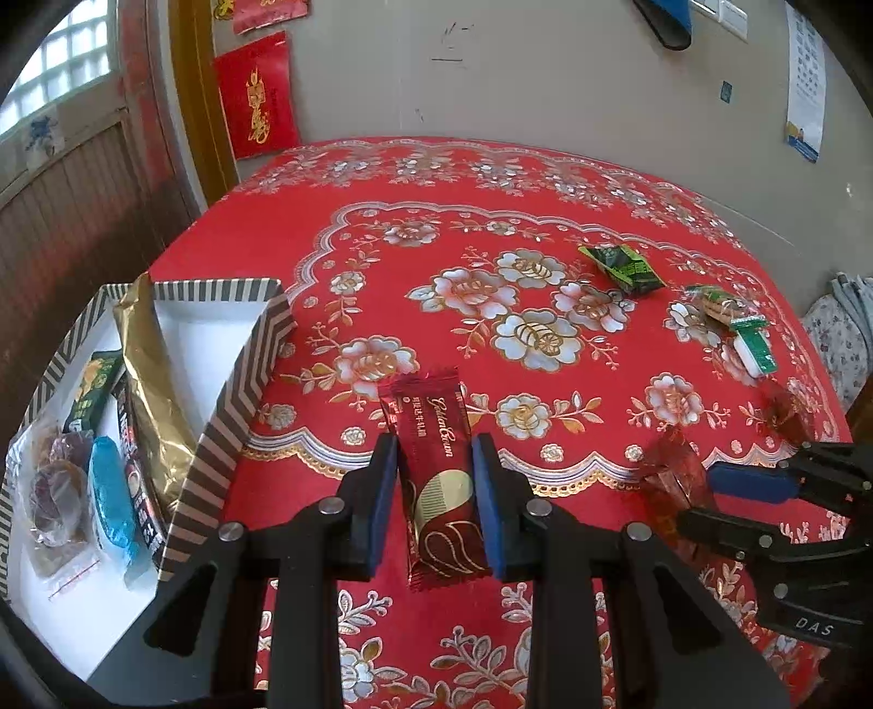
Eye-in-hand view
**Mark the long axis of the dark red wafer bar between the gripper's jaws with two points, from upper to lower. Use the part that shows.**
(x=425, y=372) and (x=450, y=586)

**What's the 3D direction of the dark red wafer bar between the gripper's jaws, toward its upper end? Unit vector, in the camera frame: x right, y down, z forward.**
[-0.11, -0.78, 0.61]

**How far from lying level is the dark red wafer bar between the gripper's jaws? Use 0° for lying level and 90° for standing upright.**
1°

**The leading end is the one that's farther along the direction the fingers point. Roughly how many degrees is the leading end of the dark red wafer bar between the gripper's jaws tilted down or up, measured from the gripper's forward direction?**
37° up

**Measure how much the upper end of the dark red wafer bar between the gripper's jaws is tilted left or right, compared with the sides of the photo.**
7° left

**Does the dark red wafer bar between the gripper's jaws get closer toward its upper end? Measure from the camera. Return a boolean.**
false

